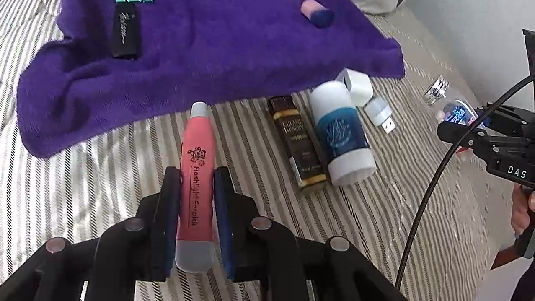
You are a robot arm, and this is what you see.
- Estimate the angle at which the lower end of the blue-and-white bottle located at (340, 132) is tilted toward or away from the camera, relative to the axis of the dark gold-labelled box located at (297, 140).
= 6° toward
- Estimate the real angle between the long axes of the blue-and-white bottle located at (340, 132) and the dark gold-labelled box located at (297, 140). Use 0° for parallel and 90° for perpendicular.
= 10°
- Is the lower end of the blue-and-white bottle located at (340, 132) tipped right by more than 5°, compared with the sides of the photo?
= yes
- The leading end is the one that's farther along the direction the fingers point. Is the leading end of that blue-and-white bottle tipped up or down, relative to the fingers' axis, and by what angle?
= 40° up
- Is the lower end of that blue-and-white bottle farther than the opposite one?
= no
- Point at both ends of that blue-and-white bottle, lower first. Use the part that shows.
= (355, 183) and (323, 83)
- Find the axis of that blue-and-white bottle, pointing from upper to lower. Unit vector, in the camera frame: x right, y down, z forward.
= [0.17, 0.90, -0.40]
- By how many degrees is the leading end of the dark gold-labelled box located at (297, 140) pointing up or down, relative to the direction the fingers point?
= 39° up
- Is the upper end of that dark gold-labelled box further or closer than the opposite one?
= further
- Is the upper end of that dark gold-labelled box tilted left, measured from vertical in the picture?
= yes
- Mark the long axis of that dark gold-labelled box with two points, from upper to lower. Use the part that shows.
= (276, 94) and (315, 186)
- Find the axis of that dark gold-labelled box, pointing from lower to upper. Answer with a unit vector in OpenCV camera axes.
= [-0.33, -0.88, 0.35]
